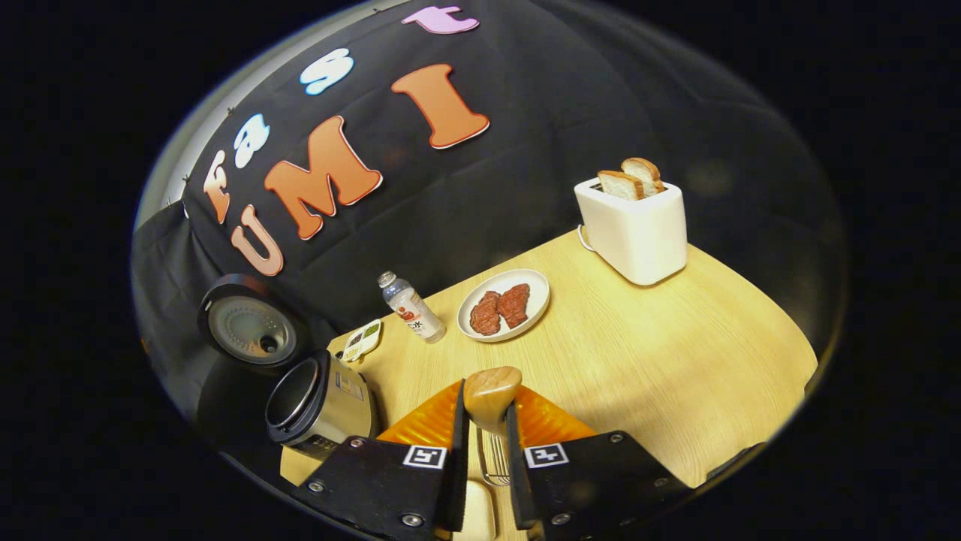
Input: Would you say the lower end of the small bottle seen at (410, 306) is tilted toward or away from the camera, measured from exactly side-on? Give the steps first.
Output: Ends: lower (439, 338); upper (382, 273)
Axis, upper to lower (right, down, forward): (0.50, 0.81, 0.32)
Result: Away.
